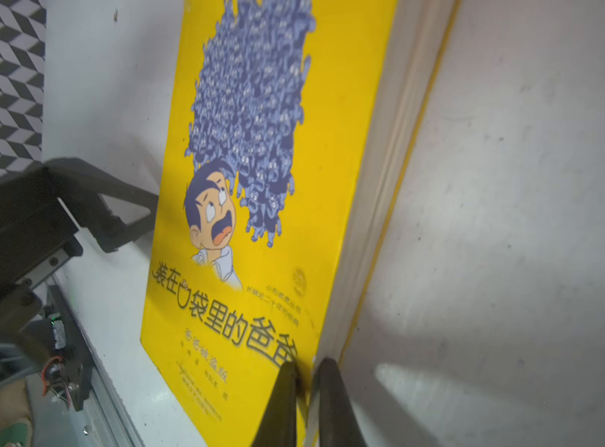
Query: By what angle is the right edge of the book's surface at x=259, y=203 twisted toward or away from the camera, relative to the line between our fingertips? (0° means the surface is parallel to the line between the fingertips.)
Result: Toward by 40°.
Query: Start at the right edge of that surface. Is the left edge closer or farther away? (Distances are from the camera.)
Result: Farther away.
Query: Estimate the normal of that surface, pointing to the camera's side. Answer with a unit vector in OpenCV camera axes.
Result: [-0.59, -0.01, -0.80]
